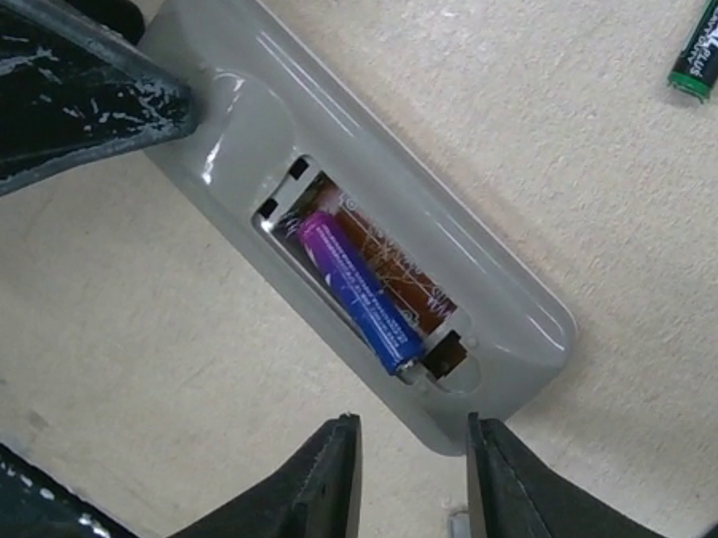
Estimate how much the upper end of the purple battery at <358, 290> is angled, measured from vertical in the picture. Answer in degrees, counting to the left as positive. 35
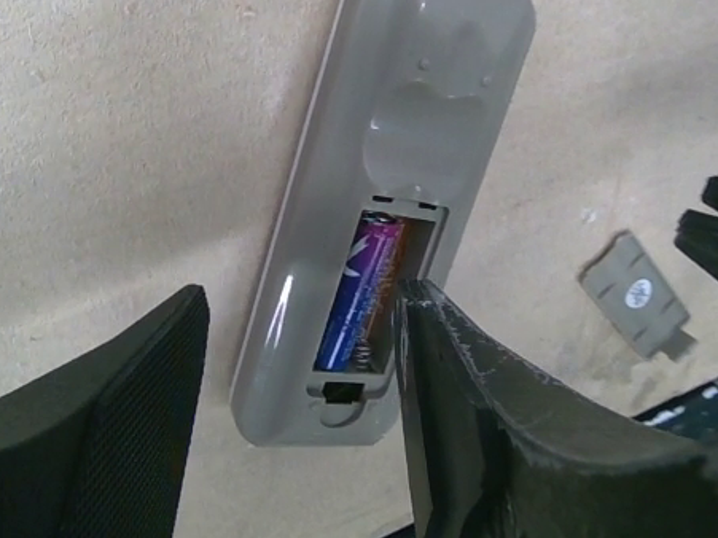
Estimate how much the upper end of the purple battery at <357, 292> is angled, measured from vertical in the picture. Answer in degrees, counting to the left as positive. -21
